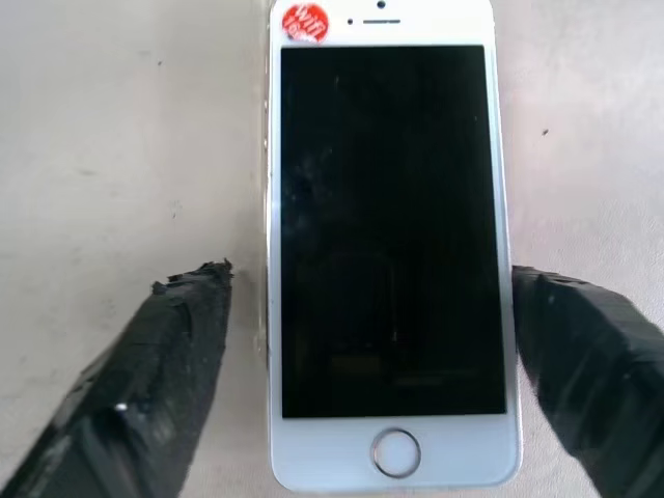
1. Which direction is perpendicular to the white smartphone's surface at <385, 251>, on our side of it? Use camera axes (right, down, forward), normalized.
x=0.02, y=-0.12, z=-0.99
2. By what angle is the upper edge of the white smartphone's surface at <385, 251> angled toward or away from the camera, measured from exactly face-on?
away from the camera by 7°
